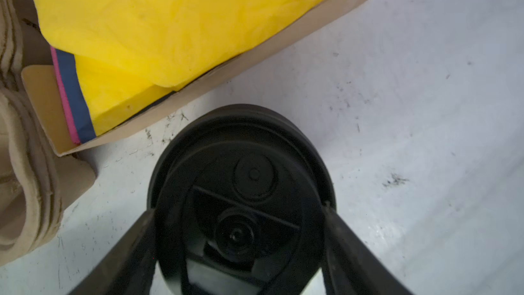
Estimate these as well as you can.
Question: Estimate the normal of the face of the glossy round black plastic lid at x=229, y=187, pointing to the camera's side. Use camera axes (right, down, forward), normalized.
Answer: x=0.03, y=0.20, z=-0.98

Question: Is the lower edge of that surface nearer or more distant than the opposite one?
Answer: More distant

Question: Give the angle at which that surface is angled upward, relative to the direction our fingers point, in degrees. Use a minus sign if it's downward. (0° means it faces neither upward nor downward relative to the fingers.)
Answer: 27

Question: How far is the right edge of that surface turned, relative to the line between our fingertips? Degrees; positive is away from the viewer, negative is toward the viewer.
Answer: -5

